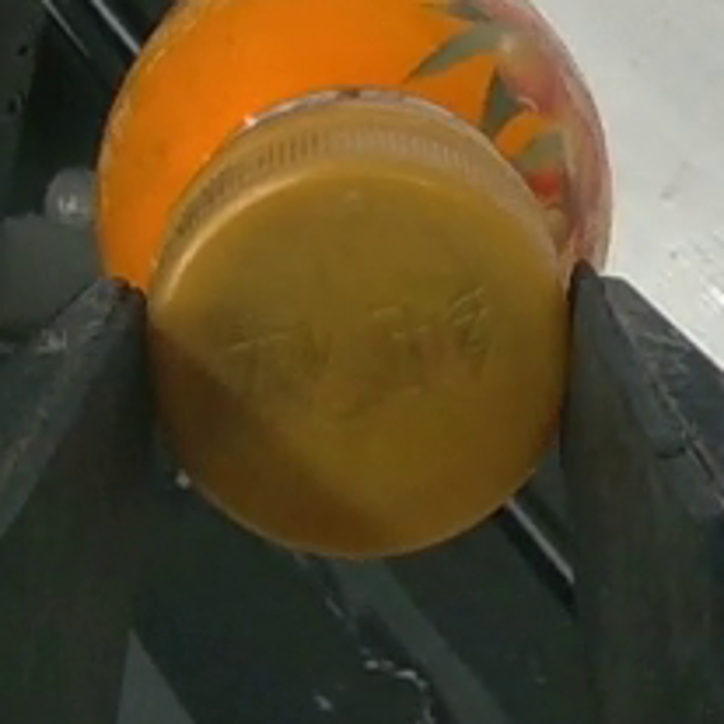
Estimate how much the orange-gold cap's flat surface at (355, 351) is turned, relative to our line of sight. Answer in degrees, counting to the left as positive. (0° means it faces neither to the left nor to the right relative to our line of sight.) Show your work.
Normal (right, down, forward): (0.00, 0.30, -0.95)
Result: 0
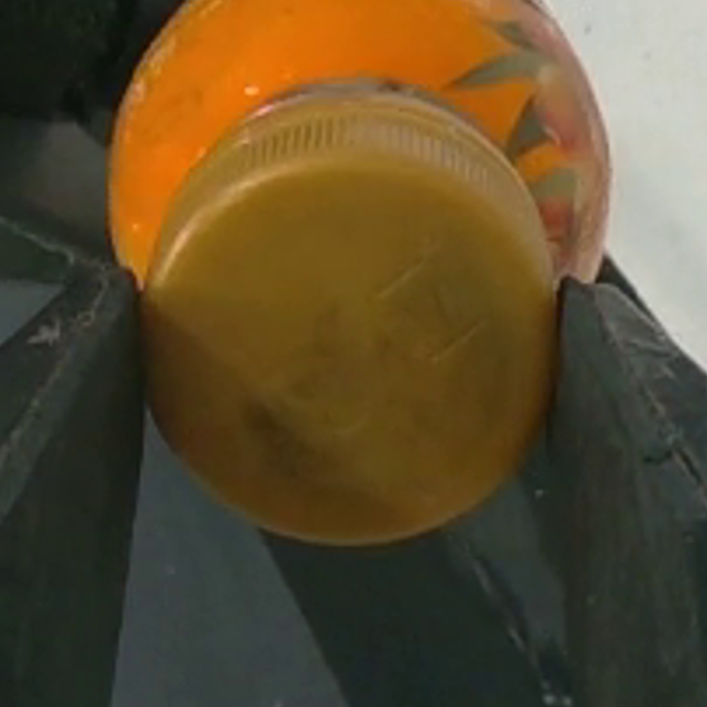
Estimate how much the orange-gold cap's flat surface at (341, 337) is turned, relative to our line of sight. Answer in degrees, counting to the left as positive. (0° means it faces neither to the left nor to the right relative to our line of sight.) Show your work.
Normal (right, down, forward): (0.01, 0.40, -0.92)
Result: 0
